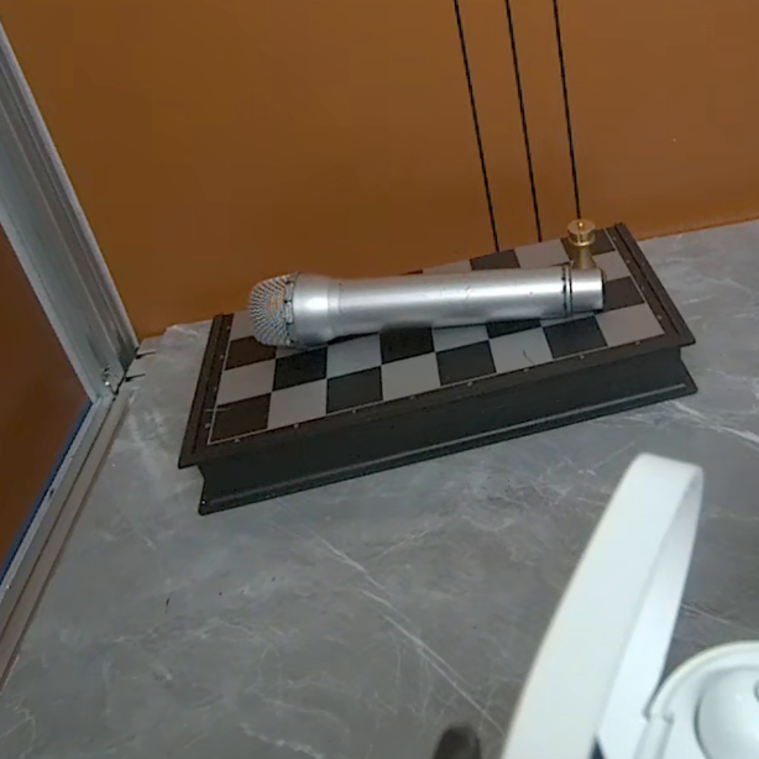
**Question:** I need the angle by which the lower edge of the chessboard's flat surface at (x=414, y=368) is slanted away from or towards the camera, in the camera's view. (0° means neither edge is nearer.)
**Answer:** Towards the camera by 53 degrees

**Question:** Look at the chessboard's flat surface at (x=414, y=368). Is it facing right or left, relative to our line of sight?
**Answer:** Left

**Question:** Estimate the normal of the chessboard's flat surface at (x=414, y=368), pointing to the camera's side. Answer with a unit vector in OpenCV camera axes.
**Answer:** x=-0.24, y=-0.78, z=-0.58

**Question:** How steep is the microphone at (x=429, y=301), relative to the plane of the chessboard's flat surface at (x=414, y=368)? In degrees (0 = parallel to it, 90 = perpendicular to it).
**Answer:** 4 degrees

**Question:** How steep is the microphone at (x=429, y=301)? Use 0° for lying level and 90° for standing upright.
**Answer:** 4 degrees

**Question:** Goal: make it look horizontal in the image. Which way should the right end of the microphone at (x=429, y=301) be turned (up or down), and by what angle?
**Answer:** Turn it down by 4 degrees

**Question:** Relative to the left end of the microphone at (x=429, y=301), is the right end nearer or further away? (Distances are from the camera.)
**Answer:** Nearer

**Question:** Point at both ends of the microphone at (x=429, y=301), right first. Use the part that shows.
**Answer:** (x=603, y=289) and (x=246, y=314)

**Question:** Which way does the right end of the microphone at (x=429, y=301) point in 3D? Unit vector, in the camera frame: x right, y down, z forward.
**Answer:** x=0.98, y=-0.05, z=-0.21

